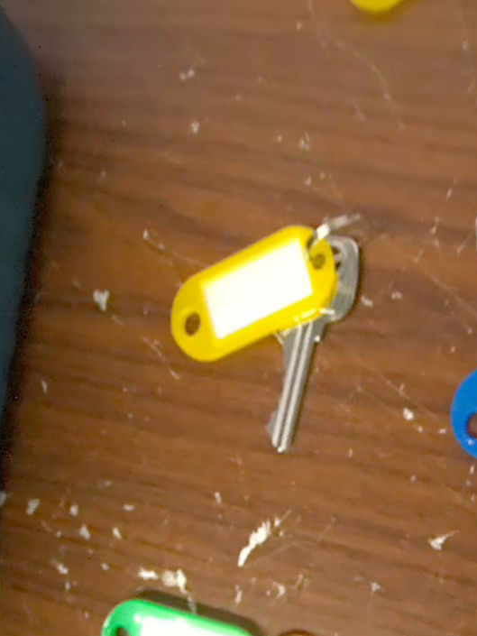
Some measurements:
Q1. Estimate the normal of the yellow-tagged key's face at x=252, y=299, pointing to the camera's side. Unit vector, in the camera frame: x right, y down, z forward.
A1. (-0.50, -0.24, -0.83)

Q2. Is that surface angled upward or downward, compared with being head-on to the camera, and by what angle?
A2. 18 deg upward

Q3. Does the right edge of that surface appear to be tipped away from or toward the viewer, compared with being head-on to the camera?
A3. toward the viewer

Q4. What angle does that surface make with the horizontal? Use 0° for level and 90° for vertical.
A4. 6 deg

